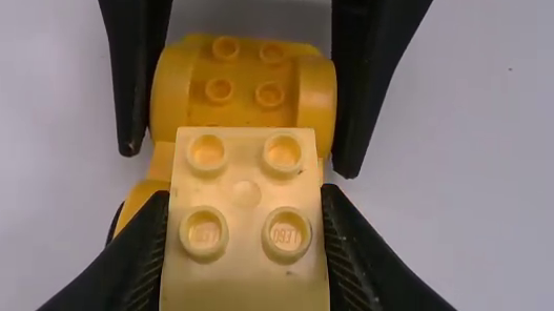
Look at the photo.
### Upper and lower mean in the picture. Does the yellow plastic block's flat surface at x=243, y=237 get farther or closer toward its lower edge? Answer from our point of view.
closer

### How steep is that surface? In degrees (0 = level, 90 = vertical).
2°

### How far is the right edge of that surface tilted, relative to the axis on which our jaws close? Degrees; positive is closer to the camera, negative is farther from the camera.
-2

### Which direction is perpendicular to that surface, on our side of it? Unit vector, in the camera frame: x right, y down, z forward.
x=0.09, y=-0.36, z=-0.93

